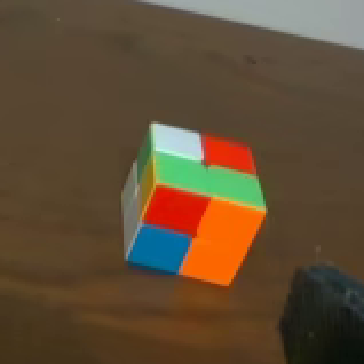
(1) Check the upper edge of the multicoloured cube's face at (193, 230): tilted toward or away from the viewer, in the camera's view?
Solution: toward
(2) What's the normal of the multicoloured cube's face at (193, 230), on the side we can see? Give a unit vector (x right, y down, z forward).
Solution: [0.09, 0.62, -0.78]
